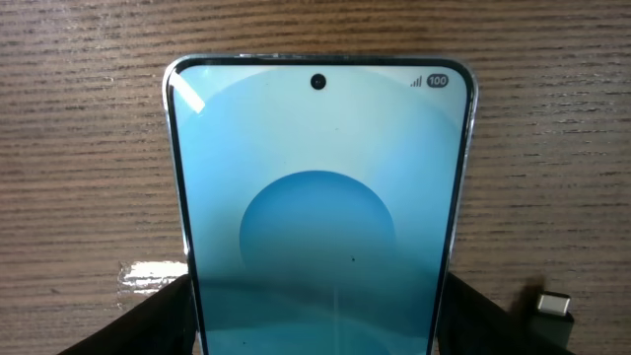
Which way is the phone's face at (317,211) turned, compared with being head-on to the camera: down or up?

Down.

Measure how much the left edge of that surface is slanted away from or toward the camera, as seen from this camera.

1° toward.

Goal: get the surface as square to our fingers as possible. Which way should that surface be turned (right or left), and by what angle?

Turn it 1° left.

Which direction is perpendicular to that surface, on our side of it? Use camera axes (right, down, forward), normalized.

(0.01, 0.31, -0.95)

